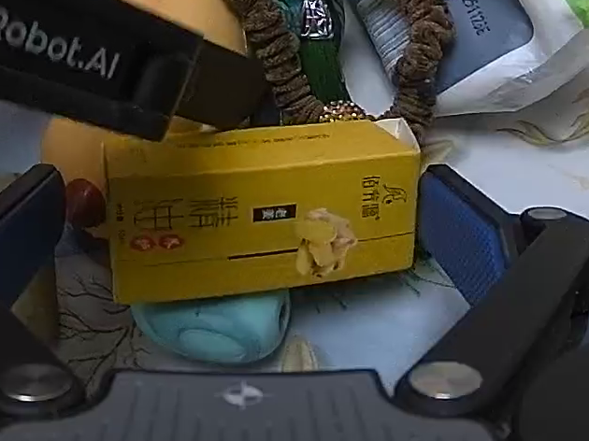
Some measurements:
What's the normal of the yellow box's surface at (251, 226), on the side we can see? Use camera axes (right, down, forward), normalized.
x=0.20, y=0.42, z=-0.89

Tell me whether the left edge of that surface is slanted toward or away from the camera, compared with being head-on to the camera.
toward the camera

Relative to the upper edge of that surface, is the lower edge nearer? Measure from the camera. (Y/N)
N

